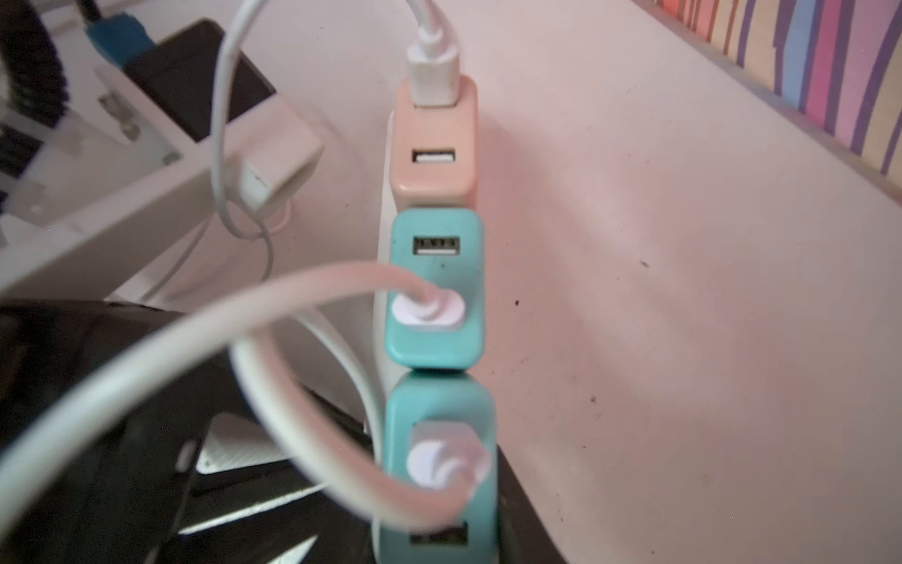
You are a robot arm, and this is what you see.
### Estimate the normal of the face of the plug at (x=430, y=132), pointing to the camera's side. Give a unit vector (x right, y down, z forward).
(-0.04, -0.31, -0.95)

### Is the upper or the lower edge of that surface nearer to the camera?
lower

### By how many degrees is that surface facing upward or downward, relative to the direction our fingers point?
up by 44°

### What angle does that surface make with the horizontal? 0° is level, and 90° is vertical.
5°

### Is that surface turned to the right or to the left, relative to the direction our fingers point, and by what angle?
left by 6°

